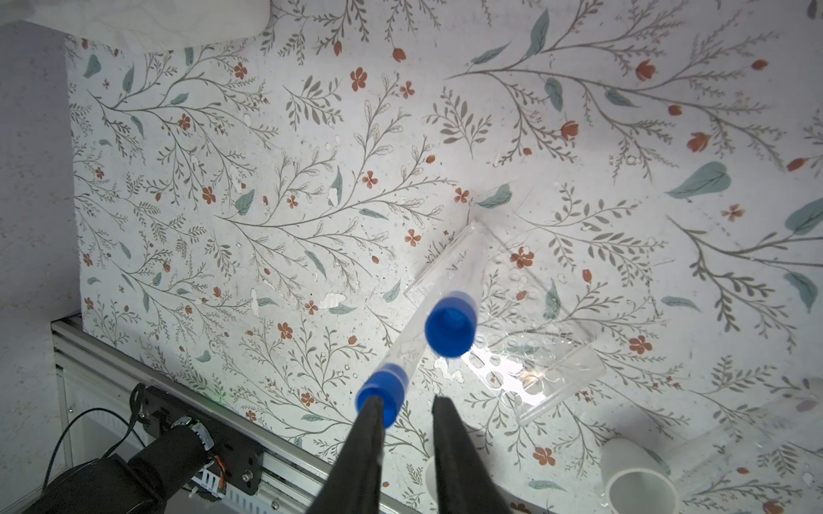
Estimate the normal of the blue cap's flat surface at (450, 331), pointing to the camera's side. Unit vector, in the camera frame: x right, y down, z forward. (-0.17, -0.12, -0.98)
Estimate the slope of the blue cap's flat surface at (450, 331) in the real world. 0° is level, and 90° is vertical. 20°.
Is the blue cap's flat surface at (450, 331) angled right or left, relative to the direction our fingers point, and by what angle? Left by 13°.
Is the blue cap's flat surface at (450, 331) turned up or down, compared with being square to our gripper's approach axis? Up.
